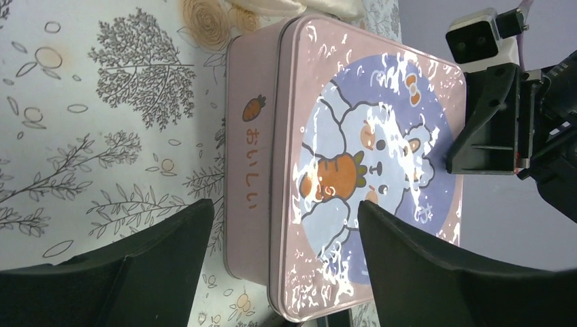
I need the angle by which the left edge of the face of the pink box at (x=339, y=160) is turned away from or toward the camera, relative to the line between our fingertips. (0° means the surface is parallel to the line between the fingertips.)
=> toward by 33°
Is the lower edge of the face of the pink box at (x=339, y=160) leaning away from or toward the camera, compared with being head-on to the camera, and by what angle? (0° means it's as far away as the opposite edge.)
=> away by 4°
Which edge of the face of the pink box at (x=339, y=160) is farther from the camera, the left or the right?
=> right
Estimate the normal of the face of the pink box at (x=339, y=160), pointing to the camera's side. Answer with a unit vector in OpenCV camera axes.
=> [0.54, 0.06, -0.84]
